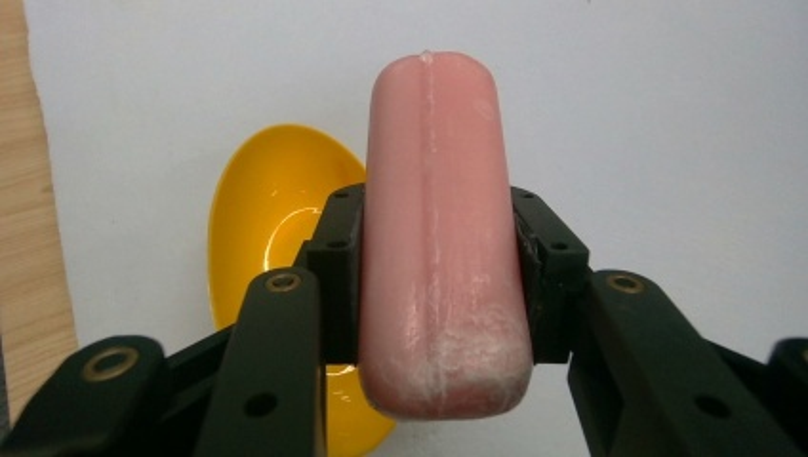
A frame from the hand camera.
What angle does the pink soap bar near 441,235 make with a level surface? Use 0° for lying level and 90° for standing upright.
2 deg
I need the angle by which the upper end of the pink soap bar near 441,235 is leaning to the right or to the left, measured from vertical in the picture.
1 deg to the left
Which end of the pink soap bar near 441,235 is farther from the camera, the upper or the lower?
the upper end
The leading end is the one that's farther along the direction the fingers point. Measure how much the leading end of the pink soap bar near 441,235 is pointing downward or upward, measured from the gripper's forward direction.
49 deg upward
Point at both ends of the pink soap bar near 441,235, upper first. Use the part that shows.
438,54 and 444,418
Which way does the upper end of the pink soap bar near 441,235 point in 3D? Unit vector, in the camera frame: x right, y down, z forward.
x=0.02, y=-0.92, z=0.40
